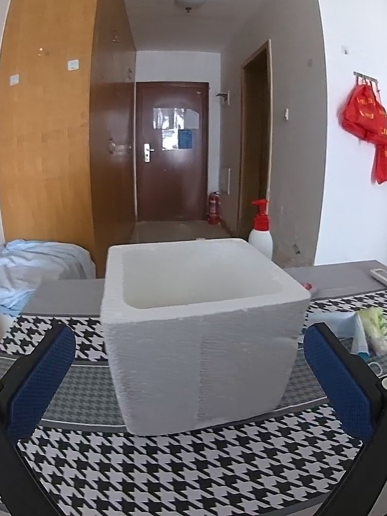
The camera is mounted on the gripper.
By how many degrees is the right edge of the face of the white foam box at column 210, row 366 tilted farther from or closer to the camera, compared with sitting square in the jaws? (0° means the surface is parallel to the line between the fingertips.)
12 degrees farther from the camera
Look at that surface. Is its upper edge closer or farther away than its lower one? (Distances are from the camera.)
Closer
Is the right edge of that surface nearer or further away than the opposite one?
Further away
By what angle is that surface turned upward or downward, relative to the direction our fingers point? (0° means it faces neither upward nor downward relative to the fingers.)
4 degrees downward
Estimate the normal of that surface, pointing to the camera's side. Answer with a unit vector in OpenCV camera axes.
x=0.24, y=0.36, z=-0.90
